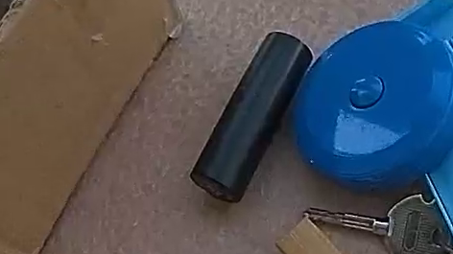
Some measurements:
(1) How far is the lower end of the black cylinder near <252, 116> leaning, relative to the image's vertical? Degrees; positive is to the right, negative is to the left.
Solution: -28
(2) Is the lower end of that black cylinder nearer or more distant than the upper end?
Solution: Nearer
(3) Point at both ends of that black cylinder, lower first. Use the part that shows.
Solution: <210, 195> and <295, 38>
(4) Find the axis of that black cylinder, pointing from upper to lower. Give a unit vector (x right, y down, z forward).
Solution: (-0.46, 0.83, -0.32)
